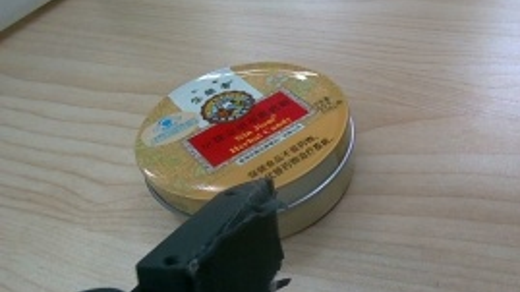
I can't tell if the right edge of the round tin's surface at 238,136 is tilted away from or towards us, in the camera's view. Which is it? Towards
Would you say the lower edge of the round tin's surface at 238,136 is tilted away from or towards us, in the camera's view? Towards
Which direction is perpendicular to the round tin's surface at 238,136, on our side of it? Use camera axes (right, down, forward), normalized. [-0.24, -0.72, -0.65]
